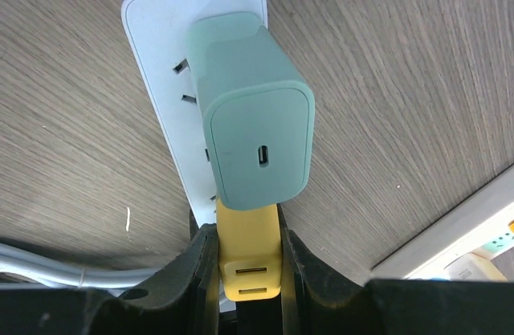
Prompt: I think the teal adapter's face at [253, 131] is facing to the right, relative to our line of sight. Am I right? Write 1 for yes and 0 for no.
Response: 1

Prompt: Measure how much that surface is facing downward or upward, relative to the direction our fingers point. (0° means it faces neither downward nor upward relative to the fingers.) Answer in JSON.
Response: {"direction": "up", "degrees": 11}

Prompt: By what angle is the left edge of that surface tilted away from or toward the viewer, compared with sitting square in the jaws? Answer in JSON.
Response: {"direction": "toward", "degrees": 8}

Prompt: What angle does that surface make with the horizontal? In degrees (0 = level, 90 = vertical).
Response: 7°.

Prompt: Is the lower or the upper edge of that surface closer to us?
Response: The upper edge.

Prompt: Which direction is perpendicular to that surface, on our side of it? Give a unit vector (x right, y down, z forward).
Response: x=0.15, y=0.55, z=-0.82

